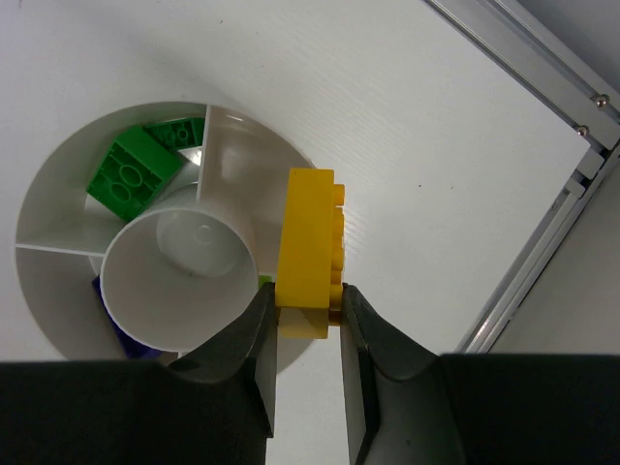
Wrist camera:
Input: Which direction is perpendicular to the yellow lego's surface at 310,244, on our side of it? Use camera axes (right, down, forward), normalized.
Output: x=0.01, y=-0.48, z=-0.88
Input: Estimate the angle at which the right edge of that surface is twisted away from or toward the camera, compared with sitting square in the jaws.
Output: Away by 1°.
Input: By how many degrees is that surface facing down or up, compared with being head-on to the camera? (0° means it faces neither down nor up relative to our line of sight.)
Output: Up by 27°.
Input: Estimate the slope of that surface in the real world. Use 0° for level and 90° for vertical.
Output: 42°.
